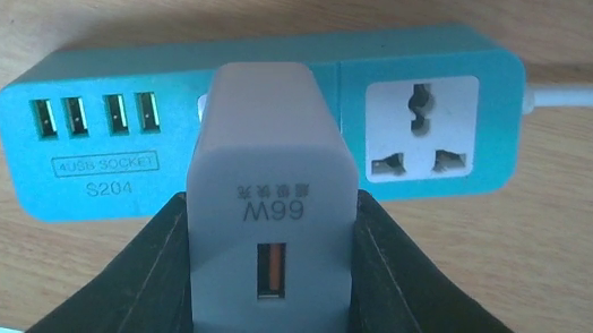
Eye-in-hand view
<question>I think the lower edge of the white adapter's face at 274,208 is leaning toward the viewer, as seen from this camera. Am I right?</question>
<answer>No</answer>
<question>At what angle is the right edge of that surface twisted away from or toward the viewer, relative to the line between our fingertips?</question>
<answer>Away by 3 degrees</answer>
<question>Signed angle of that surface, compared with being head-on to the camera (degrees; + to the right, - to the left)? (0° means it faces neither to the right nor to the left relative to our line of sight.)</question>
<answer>4</answer>
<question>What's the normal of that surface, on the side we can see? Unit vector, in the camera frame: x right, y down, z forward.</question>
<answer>[0.11, 0.45, -0.89]</answer>
